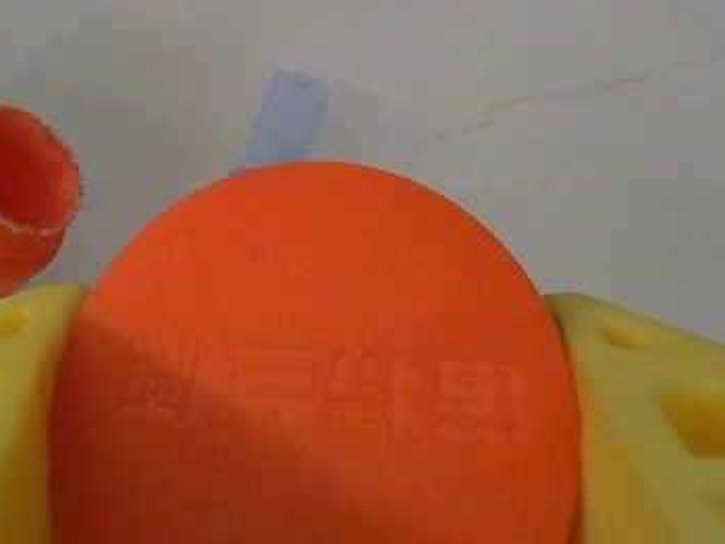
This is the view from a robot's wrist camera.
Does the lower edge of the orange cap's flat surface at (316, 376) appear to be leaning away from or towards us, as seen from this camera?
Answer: Towards.
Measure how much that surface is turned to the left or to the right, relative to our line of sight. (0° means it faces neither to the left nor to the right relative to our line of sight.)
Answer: 0 degrees.
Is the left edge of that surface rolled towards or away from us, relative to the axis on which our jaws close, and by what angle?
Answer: Away by 1 degree.
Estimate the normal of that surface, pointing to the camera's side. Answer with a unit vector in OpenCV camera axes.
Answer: [0.04, -0.30, -0.95]
